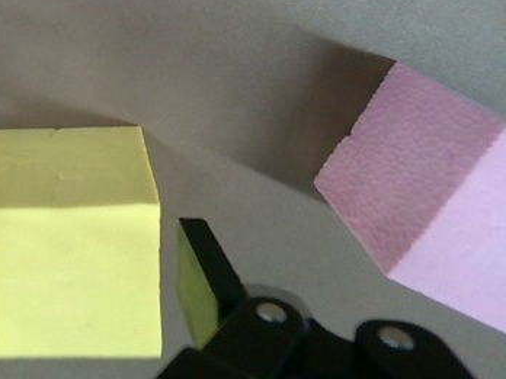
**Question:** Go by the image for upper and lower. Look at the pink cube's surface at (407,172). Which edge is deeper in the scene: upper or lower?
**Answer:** upper

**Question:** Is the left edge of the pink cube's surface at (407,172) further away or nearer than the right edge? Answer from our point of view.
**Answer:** further away

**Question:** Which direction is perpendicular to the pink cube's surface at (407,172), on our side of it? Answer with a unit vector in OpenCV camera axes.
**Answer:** x=-0.80, y=-0.36, z=-0.48

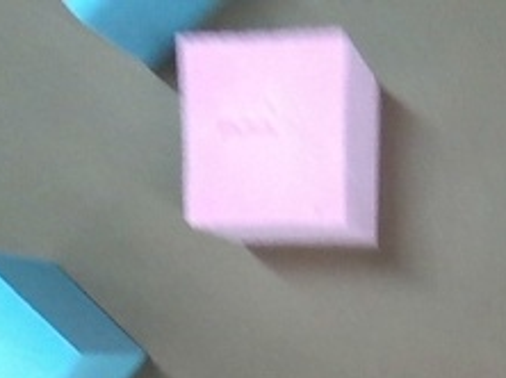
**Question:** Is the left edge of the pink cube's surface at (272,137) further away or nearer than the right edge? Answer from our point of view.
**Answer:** further away

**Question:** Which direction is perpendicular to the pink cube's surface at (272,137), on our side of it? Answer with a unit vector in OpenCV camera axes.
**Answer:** x=-0.33, y=-0.15, z=-0.93

